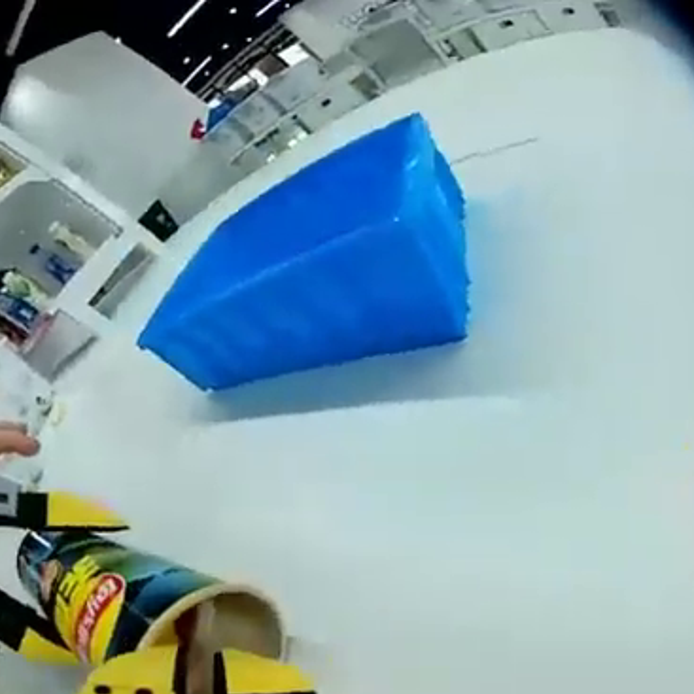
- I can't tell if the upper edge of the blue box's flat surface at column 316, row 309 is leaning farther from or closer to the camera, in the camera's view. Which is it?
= Closer.
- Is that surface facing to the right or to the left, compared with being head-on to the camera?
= Left.
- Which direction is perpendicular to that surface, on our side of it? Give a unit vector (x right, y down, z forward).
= (-0.19, 0.78, -0.60)
